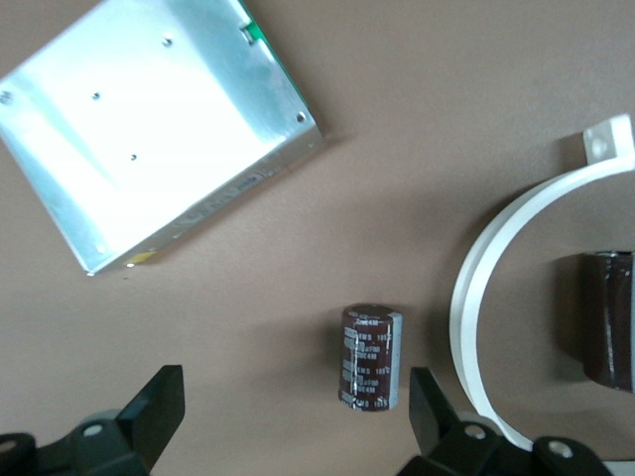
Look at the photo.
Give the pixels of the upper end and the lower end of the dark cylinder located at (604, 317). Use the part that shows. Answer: (604, 251) and (604, 387)
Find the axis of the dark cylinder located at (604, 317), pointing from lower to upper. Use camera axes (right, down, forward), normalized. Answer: x=-0.04, y=-1.00, z=-0.04
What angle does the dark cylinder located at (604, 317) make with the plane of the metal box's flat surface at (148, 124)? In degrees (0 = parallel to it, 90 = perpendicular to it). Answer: 1 degree
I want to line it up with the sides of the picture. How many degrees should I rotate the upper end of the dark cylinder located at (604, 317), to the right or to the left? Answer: 0 degrees
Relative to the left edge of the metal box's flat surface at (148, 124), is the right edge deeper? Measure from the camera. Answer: No
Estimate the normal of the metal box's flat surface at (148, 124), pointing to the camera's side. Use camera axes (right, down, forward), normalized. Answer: x=-0.10, y=0.07, z=-0.99
